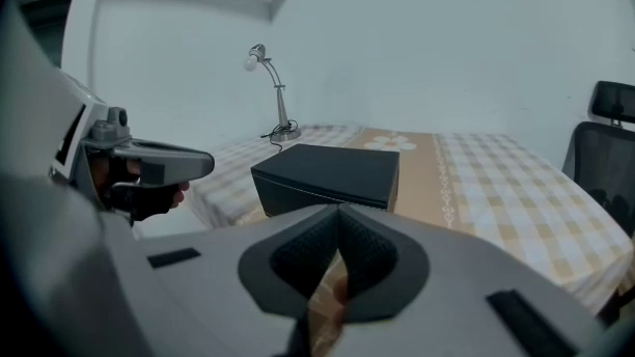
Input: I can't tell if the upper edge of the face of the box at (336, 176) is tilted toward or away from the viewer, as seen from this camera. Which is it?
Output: Away.
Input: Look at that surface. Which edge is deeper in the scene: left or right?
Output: Left.
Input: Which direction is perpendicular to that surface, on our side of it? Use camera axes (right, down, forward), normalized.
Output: (-0.14, -0.83, -0.55)
